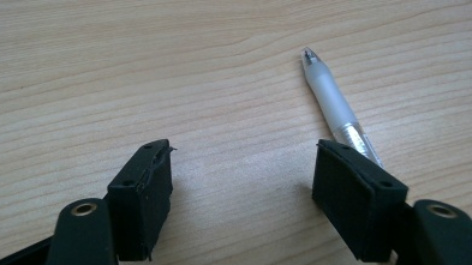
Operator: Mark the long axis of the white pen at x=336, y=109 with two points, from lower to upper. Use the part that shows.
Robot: x=373, y=171 and x=301, y=50
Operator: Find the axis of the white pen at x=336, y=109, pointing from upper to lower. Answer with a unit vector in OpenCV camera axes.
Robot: [0.25, 0.81, -0.53]
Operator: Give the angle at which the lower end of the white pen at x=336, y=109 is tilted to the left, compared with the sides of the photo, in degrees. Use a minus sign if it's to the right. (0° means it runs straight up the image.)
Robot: -31
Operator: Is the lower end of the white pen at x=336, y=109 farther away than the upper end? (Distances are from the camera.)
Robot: no
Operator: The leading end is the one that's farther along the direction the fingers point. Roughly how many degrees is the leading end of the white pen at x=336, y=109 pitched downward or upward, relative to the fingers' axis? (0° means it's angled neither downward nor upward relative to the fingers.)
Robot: 41 deg upward
